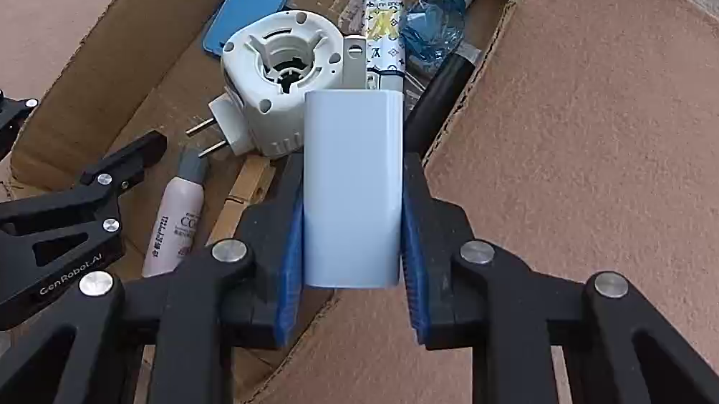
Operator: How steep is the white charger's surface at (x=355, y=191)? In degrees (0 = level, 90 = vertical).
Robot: 12°
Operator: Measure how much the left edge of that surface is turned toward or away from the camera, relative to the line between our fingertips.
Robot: away by 2°
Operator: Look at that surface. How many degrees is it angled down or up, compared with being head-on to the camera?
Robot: down by 1°
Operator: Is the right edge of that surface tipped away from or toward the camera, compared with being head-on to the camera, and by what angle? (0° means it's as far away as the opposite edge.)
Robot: toward by 1°
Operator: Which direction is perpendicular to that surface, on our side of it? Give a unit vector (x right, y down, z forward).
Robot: x=-0.01, y=0.04, z=-1.00
